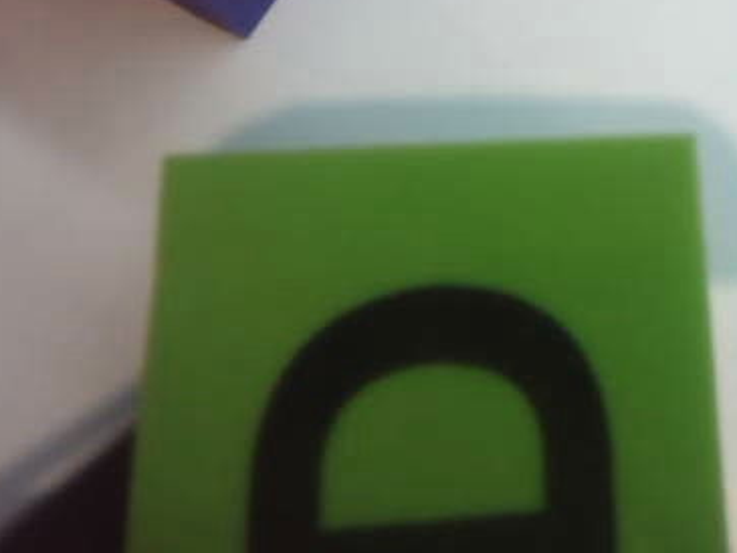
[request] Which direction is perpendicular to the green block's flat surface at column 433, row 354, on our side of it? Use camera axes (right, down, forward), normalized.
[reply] x=-0.18, y=-0.06, z=-0.98
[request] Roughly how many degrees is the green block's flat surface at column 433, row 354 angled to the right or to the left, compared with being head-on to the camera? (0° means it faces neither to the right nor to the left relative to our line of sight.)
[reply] left by 7°
